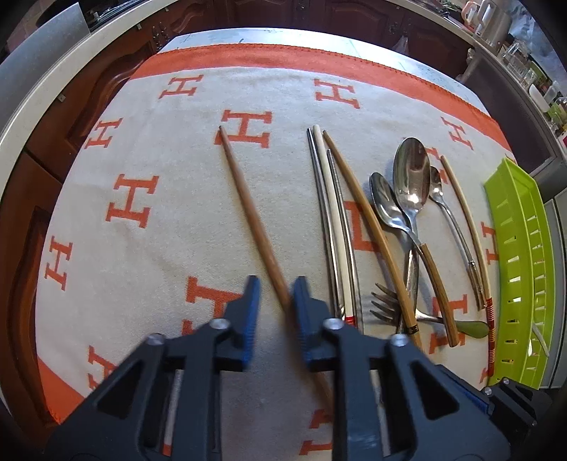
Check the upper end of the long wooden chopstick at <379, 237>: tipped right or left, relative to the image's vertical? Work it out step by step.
Ends: upper <323, 131>; lower <419, 349>
Result: left
